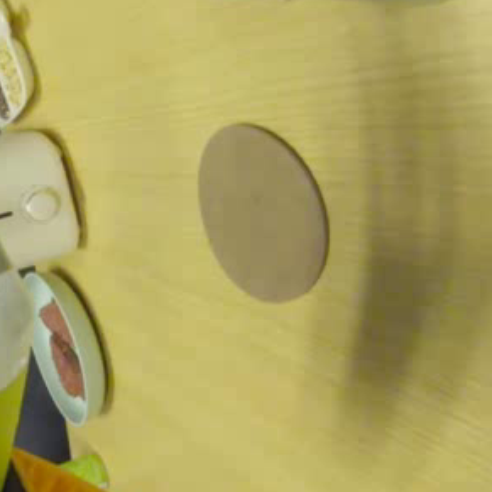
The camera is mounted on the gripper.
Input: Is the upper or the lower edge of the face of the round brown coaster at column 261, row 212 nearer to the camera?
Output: the upper edge
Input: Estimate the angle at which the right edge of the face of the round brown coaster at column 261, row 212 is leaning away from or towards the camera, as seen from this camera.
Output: 54° towards the camera
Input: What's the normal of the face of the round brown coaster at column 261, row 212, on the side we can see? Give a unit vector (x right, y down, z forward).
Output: (-0.81, 0.27, -0.53)
